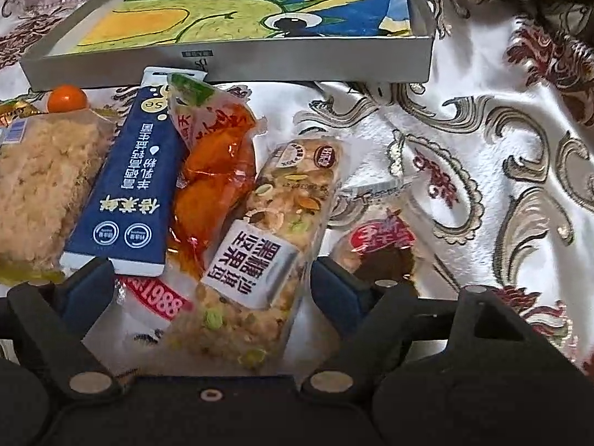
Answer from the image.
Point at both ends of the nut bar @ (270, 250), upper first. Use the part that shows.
(320, 130) and (214, 367)
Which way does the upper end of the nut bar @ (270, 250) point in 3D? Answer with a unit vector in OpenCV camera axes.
[0.28, -0.70, 0.66]
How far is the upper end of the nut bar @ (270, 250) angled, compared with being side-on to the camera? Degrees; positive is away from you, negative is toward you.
41
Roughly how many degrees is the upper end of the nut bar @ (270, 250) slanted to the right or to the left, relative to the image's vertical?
to the right by 24 deg
